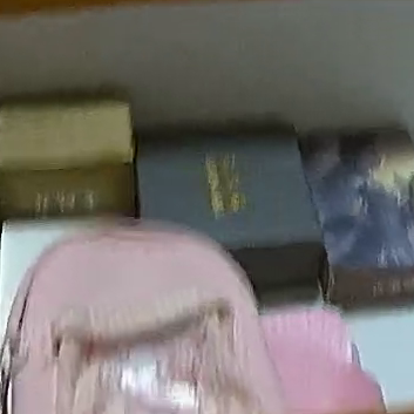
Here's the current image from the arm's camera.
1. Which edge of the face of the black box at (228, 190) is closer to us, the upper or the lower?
The lower edge.
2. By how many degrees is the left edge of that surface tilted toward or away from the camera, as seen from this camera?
Toward the camera by 3 deg.
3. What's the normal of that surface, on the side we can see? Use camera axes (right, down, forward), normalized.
[0.02, -0.72, -0.69]
